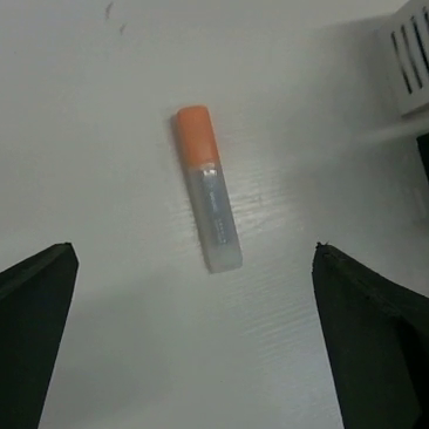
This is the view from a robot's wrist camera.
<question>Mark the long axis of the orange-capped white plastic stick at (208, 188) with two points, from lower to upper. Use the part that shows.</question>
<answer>(225, 270) and (192, 106)</answer>
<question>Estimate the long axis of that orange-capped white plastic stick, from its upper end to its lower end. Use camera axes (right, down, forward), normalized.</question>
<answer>x=0.20, y=0.98, z=0.08</answer>
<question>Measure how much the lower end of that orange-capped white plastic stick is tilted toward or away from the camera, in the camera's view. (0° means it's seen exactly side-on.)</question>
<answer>away by 2 degrees</answer>
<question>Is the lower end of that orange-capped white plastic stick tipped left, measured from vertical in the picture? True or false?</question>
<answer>false</answer>
